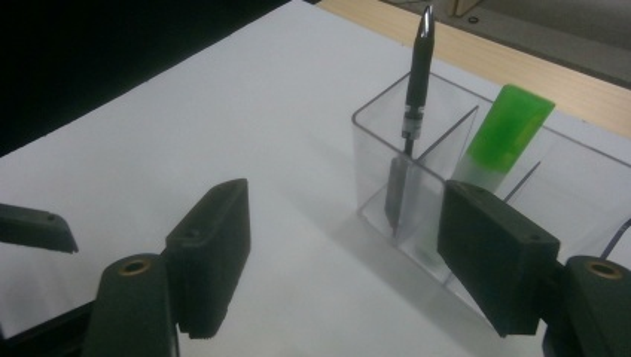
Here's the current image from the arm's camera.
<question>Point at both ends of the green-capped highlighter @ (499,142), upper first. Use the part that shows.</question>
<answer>(532,93) and (469,186)</answer>
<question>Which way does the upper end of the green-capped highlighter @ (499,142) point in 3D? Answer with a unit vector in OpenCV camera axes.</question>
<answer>x=0.27, y=-0.79, z=-0.55</answer>
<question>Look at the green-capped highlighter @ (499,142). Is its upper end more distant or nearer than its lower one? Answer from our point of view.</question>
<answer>Nearer.</answer>
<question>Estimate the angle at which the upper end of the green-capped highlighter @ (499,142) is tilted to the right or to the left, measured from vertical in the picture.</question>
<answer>34 degrees to the right.</answer>
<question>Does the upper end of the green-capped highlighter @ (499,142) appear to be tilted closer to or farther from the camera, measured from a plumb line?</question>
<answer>Farther from the camera.</answer>
